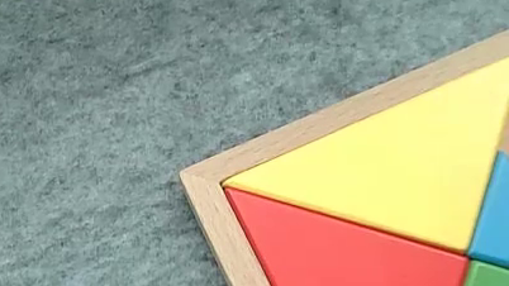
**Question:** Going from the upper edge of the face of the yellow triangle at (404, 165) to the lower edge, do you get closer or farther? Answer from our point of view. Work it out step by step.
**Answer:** Normal (right, down, forward): [-0.03, -0.56, -0.83]
Result: Closer

